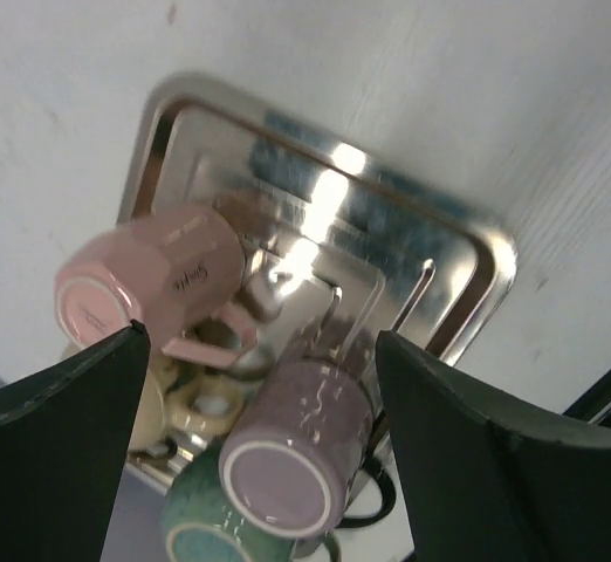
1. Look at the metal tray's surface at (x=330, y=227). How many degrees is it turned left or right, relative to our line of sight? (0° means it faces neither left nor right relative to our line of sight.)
left by 14 deg
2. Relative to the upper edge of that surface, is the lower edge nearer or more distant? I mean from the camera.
more distant
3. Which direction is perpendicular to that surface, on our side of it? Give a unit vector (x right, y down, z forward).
x=-0.28, y=0.34, z=-0.90
